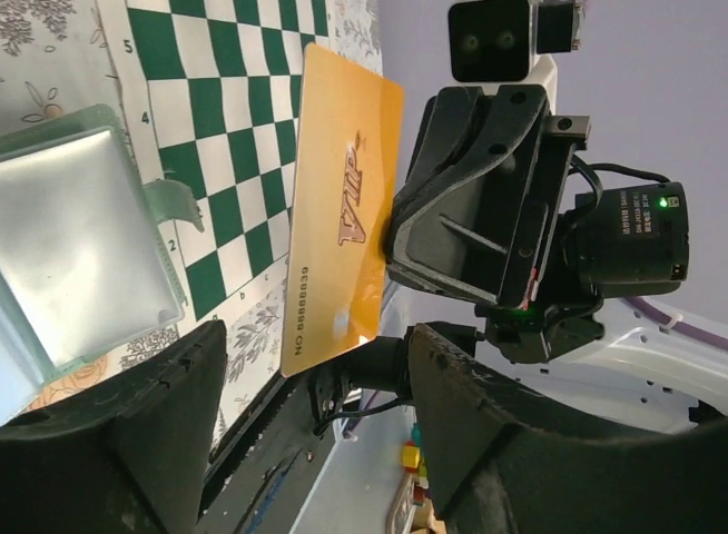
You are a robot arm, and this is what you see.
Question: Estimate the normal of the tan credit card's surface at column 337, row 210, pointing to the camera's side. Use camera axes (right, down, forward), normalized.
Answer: x=0.82, y=0.19, z=-0.53

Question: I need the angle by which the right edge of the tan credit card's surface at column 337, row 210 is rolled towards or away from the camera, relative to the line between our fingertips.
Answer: away by 51 degrees

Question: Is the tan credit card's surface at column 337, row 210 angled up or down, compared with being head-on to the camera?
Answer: down

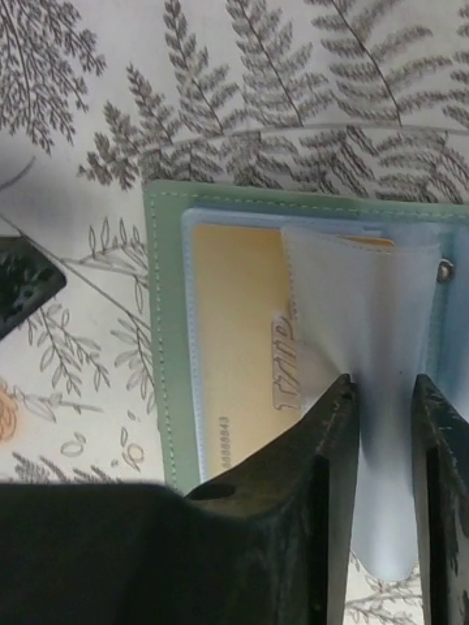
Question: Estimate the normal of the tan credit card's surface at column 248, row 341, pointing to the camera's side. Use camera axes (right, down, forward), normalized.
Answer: x=-0.47, y=0.29, z=-0.83

